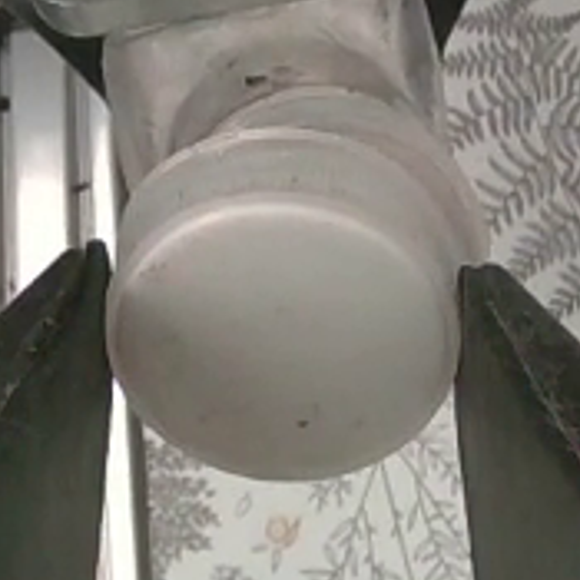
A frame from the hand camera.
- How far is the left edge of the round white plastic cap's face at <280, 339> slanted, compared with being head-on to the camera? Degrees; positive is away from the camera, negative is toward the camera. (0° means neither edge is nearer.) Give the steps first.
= Normal (right, down, forward): [-0.02, 0.54, -0.84]
Result: 2
